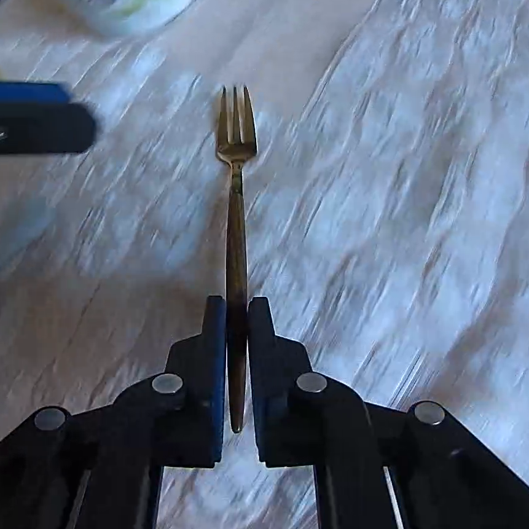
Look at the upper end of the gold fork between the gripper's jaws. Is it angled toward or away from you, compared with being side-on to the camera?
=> Away
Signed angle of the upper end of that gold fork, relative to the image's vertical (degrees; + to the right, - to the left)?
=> -1
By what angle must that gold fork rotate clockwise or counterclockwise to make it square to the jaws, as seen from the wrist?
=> 0°
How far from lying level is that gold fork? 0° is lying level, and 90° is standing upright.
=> 7°
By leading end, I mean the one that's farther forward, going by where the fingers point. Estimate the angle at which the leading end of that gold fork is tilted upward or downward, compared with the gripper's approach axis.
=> 46° up
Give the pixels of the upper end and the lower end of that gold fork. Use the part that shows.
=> 234,86 and 238,432
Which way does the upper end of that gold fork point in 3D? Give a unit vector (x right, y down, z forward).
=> [-0.04, -0.93, 0.36]
